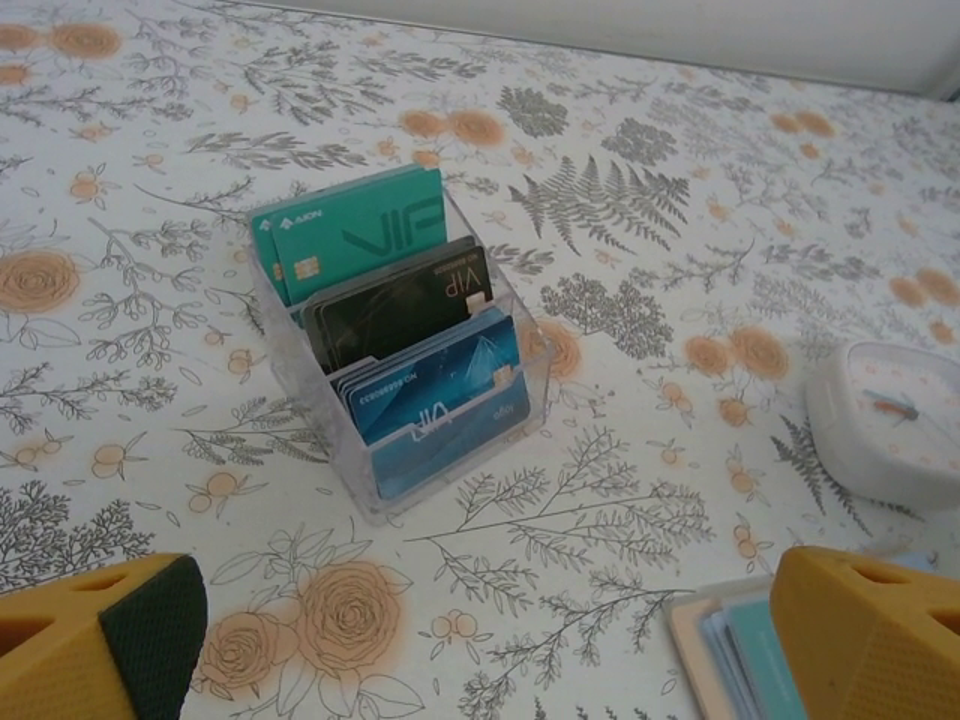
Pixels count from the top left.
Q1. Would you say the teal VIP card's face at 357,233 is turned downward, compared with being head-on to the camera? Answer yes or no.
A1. Yes.

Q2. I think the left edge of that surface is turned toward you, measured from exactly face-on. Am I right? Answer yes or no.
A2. Yes.

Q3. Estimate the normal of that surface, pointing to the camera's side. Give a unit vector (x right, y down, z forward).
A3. (0.63, 0.30, -0.71)

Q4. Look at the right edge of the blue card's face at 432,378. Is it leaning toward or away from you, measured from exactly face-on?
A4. Away.

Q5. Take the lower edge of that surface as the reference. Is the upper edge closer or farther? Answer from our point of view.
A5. Closer.

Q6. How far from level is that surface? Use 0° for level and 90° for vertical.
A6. 49°.

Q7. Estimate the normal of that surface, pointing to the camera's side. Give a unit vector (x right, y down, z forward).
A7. (0.61, 0.22, -0.76)

